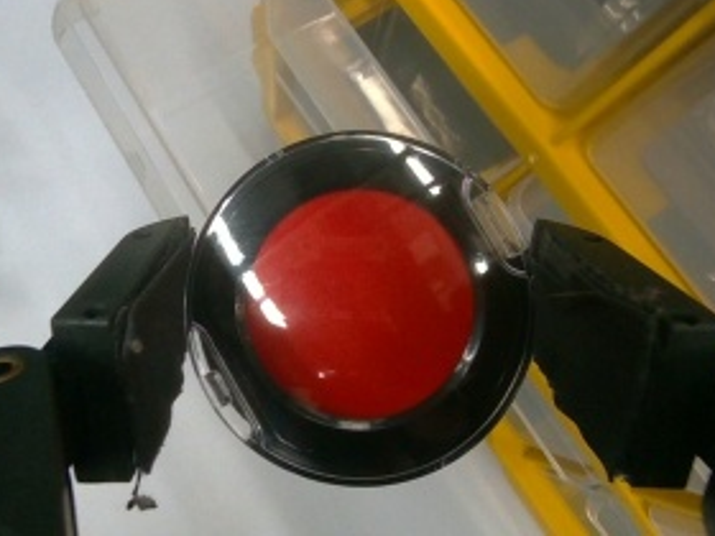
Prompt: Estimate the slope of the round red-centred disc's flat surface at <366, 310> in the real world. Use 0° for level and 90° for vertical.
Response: 11°

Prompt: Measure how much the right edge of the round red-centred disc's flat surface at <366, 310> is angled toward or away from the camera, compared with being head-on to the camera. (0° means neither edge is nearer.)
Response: away by 6°

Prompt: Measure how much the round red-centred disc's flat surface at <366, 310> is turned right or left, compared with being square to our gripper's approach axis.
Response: 0°

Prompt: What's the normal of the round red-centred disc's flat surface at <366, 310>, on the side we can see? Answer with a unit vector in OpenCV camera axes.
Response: x=0.10, y=-0.01, z=-1.00

